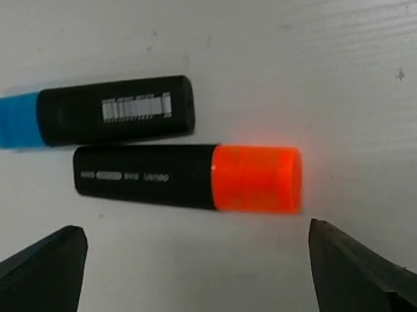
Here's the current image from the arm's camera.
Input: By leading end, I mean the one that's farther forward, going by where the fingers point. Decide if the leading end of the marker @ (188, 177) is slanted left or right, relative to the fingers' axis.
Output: Left.
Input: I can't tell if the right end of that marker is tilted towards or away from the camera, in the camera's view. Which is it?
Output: Towards.
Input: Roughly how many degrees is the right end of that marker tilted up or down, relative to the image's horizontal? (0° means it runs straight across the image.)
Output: 3 degrees down.
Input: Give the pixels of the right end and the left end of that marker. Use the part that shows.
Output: (301, 184) and (72, 170)
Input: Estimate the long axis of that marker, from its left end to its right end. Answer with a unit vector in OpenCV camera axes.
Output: [0.91, 0.03, -0.42]
